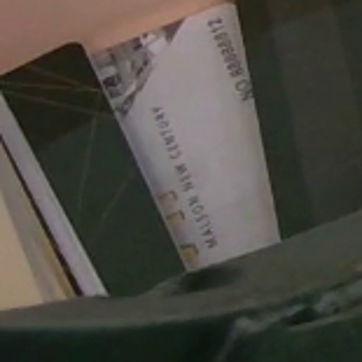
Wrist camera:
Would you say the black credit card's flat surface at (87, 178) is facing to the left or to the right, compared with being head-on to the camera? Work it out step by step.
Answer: Normal (right, down, forward): x=-0.36, y=-0.42, z=-0.83
Result: to the left
